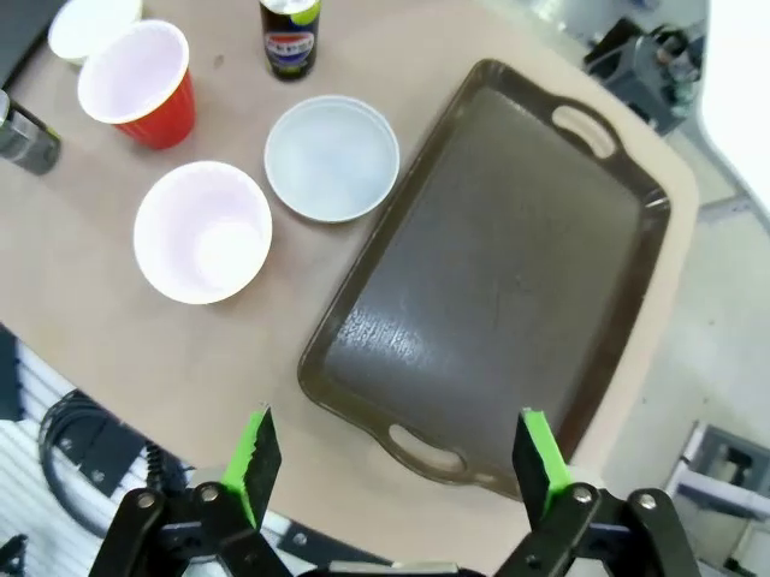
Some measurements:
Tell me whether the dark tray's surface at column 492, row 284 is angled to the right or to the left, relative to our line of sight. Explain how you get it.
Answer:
Normal (right, down, forward): x=0.14, y=-0.05, z=-0.99
Result: to the right
